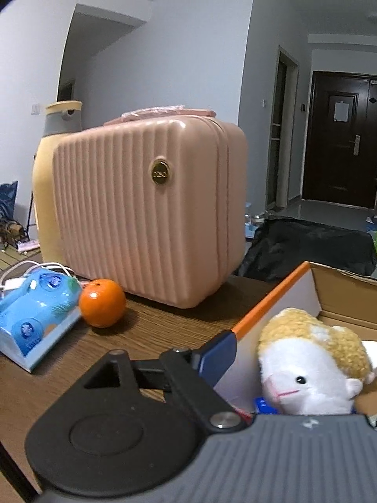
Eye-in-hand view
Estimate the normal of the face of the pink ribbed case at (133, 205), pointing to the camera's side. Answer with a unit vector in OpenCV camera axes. x=-0.55, y=0.34, z=-0.77
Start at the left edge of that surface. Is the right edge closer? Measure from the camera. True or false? True.
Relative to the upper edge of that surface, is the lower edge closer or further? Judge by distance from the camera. Further.
